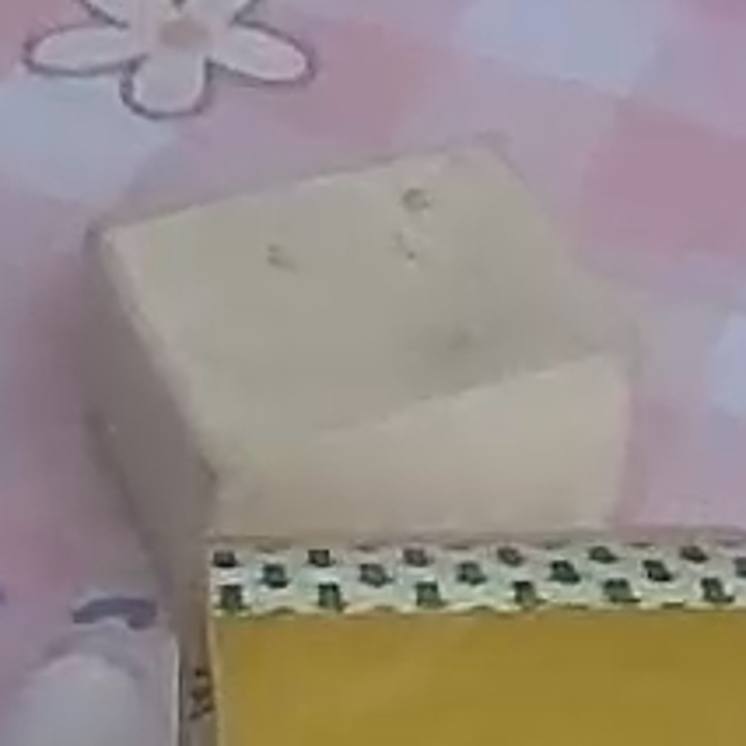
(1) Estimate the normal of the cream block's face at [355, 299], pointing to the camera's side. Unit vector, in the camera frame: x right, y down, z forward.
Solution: [0.06, -0.70, -0.71]
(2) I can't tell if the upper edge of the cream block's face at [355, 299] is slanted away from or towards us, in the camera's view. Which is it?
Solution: Away from us
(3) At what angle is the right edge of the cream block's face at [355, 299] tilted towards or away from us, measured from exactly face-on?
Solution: 4° away from us
